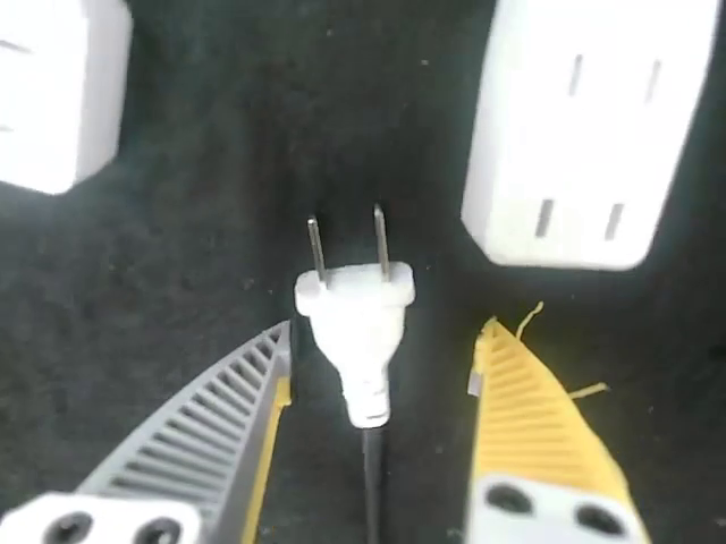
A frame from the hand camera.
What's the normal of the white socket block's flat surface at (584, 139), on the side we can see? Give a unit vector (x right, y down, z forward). (0.00, 0.44, -0.90)
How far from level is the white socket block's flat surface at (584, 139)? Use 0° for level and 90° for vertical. 4°
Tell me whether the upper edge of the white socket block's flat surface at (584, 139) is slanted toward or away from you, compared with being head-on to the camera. toward
